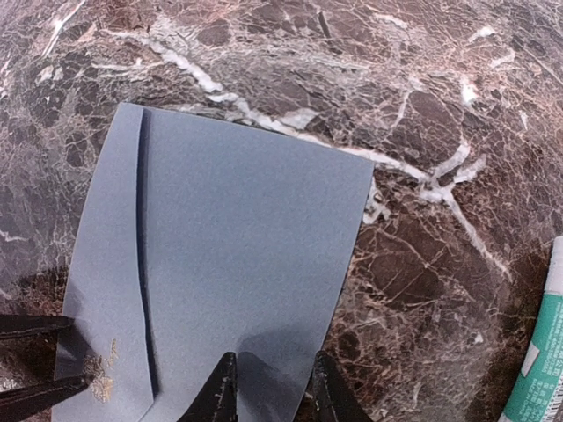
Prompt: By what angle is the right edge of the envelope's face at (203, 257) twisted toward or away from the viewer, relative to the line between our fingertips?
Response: toward by 6 degrees

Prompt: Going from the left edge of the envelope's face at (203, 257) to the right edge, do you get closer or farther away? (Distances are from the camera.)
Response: closer

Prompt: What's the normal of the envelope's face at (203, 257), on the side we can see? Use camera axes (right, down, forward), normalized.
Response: (-0.08, -0.15, -0.98)

